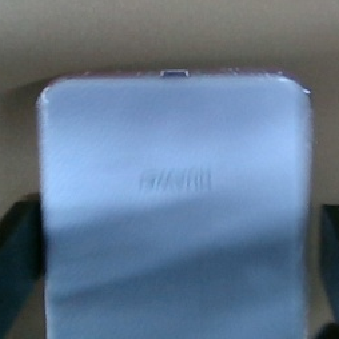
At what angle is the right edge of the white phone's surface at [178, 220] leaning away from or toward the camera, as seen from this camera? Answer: toward by 1 degree
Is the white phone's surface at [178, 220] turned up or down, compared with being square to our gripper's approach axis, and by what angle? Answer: down by 1 degree
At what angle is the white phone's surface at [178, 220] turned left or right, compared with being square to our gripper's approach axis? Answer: right by 3 degrees
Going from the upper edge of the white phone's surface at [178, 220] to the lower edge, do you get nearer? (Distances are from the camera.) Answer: nope
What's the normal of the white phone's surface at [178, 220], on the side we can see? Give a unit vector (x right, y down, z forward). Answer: x=-0.03, y=0.37, z=-0.93
